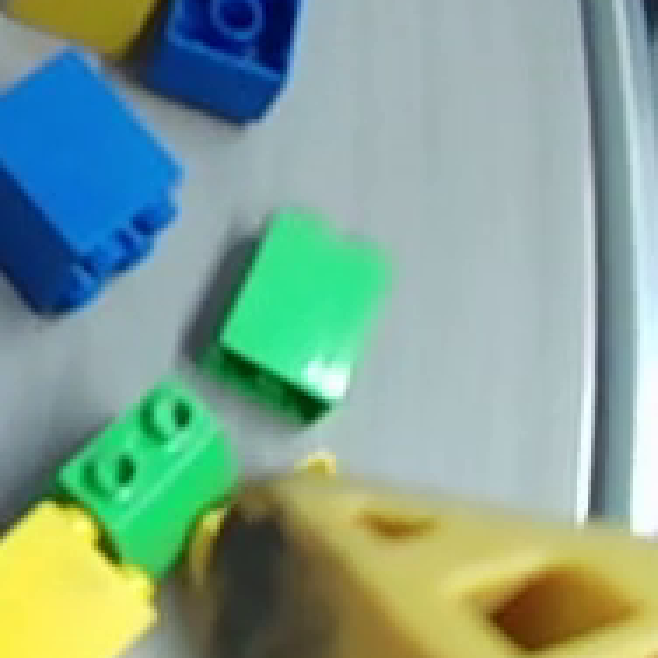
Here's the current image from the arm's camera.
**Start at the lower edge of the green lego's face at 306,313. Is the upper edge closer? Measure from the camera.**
No

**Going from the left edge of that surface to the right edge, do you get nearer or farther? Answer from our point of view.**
Farther

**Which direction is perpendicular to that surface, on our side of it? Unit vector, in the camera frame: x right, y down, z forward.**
(0.41, -0.38, -0.83)

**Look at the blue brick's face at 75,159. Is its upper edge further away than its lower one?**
Yes

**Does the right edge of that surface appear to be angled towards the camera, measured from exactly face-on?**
No

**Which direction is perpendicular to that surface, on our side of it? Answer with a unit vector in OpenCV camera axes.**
(0.39, -0.36, -0.85)

